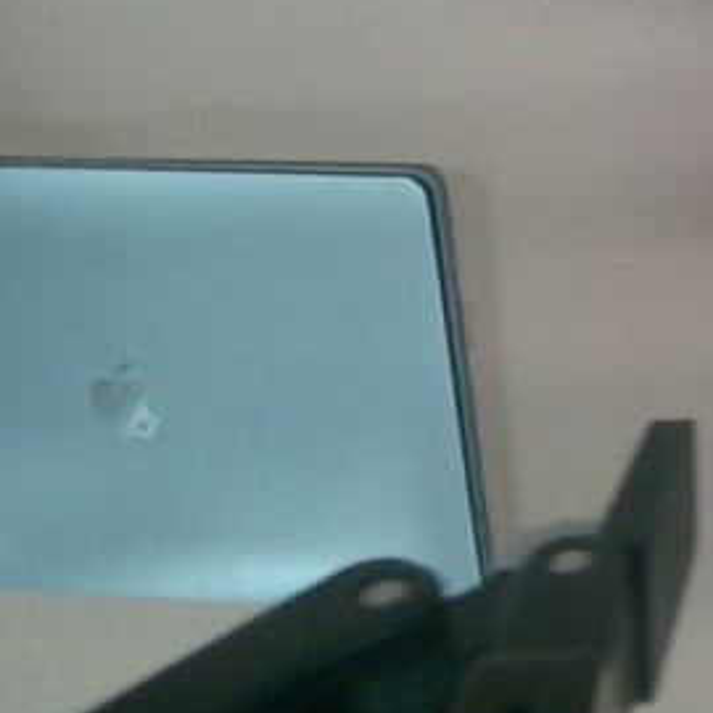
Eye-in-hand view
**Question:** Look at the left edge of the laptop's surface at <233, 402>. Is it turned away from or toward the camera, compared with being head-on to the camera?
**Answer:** Away from the camera

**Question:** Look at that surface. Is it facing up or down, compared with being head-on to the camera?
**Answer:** Down

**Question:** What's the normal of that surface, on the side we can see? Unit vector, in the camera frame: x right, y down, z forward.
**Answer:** x=-0.48, y=0.45, z=-0.75

